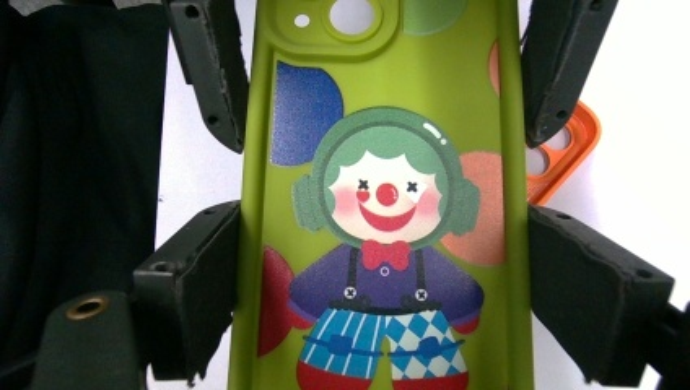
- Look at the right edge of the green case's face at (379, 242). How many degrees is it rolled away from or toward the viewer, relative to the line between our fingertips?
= 0°
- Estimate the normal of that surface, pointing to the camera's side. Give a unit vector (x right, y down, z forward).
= (0.01, -0.19, -0.98)
